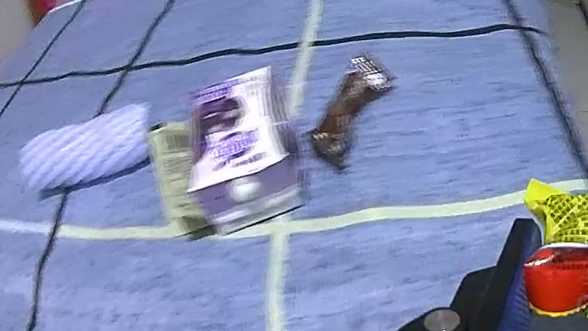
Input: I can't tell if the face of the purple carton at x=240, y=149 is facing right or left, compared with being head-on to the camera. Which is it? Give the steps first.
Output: Normal (right, down, forward): [-0.23, -0.65, -0.72]
Result: Left.
